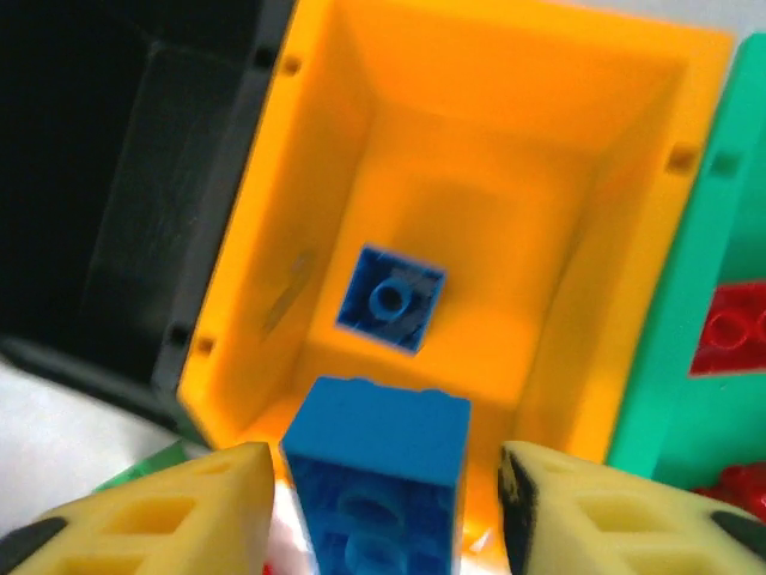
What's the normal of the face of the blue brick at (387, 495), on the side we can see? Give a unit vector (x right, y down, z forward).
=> x=-0.25, y=0.55, z=-0.80
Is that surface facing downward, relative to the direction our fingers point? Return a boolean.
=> true
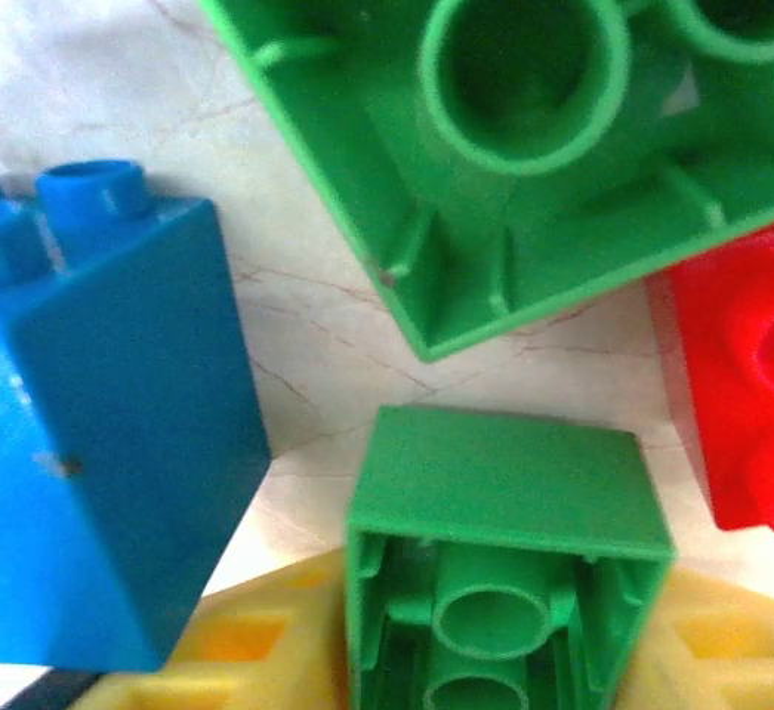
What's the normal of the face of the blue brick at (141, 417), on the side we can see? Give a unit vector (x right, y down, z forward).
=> x=0.97, y=0.02, z=-0.26
